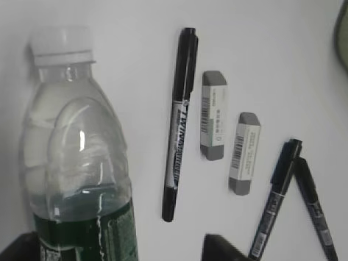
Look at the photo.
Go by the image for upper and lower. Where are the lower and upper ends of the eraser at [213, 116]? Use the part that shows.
[211, 159] and [215, 70]
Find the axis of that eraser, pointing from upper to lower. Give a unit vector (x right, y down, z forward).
(-0.01, 0.98, 0.19)
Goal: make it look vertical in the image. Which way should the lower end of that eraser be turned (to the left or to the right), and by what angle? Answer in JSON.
{"turn": "right", "degrees": 3}
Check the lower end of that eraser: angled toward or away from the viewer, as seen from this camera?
Away
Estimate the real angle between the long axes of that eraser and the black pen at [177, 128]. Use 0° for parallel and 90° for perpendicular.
7°
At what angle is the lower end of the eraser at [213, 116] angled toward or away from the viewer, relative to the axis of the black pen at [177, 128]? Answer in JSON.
{"direction": "away", "degrees": 5}
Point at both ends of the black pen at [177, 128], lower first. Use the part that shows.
[167, 221] and [190, 28]
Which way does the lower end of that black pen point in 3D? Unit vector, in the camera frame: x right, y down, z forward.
(-0.10, 0.99, 0.12)
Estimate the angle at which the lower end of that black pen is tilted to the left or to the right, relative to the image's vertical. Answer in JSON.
{"direction": "left", "degrees": 7}
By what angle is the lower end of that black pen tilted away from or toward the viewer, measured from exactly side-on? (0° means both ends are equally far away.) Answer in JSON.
{"direction": "away", "degrees": 7}
